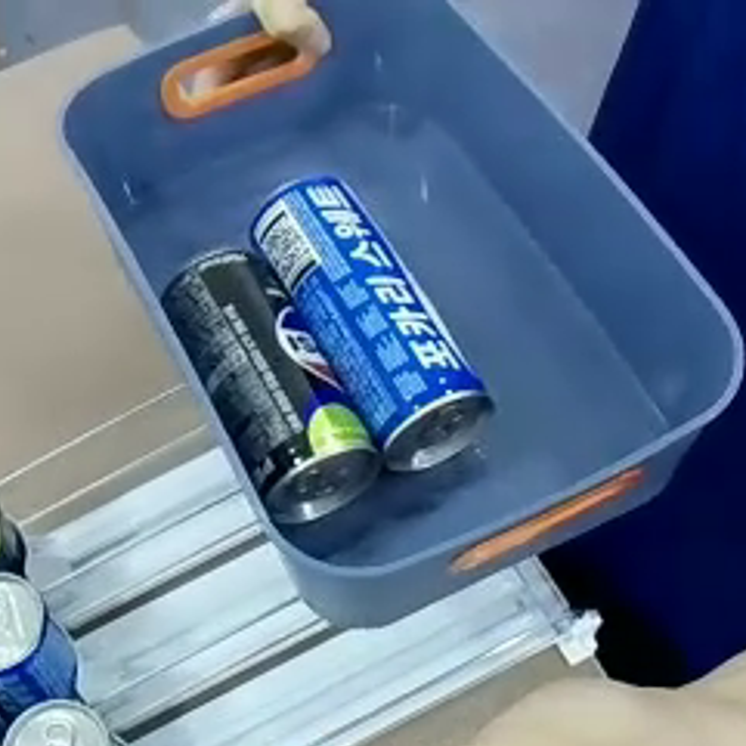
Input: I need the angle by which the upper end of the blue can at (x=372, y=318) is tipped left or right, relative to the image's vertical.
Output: 32 degrees left
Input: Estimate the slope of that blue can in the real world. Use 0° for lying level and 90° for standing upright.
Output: 0 degrees
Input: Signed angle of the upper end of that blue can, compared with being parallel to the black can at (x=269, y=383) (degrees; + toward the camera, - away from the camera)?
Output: -2
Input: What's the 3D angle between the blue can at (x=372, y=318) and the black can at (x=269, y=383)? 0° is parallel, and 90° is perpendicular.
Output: 2 degrees
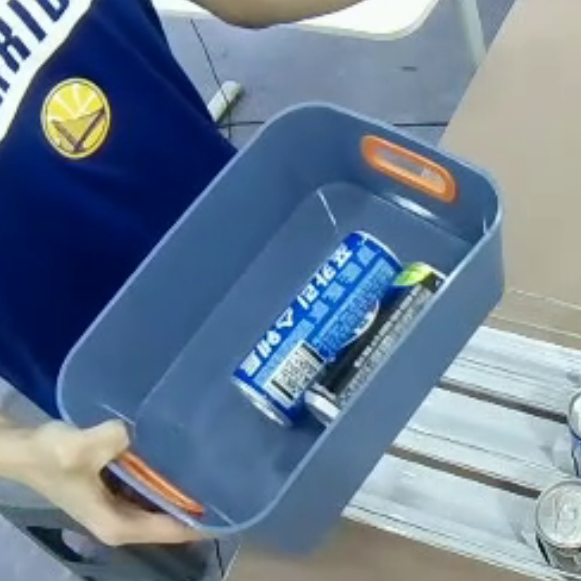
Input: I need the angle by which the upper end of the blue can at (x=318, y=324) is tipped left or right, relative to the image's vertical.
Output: 40 degrees right
